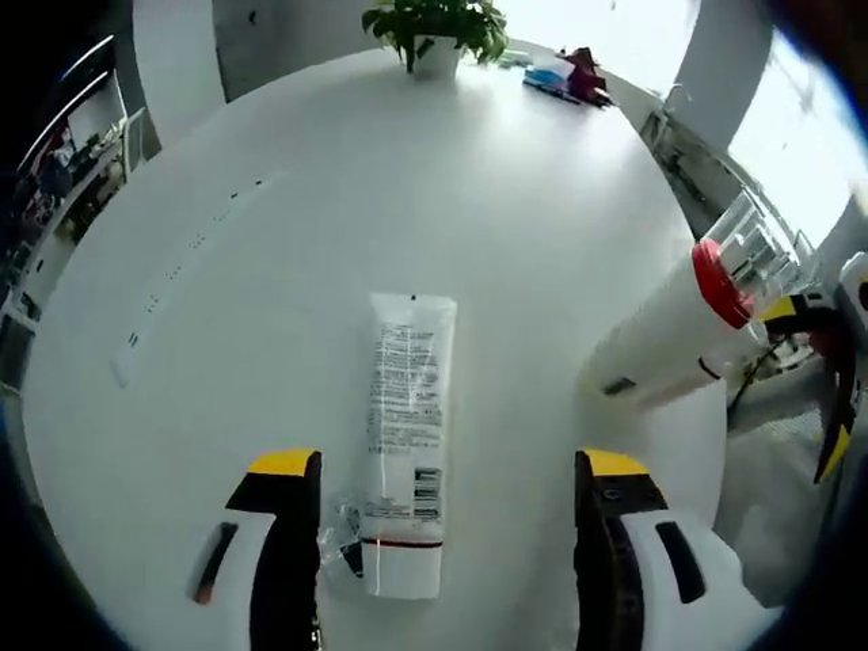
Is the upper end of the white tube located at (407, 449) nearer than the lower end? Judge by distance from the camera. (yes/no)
No

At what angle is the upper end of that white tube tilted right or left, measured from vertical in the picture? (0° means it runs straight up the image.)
Right by 2 degrees

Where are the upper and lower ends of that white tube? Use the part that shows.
(416, 295) and (405, 598)

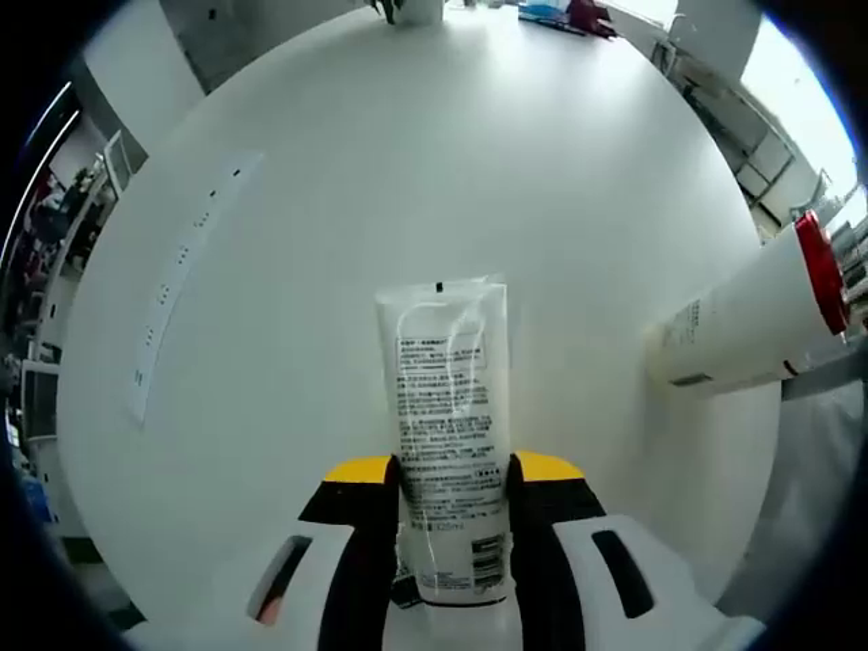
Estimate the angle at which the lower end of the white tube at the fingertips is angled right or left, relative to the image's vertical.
Right by 8 degrees

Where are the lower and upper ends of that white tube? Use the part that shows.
(474, 605) and (429, 284)

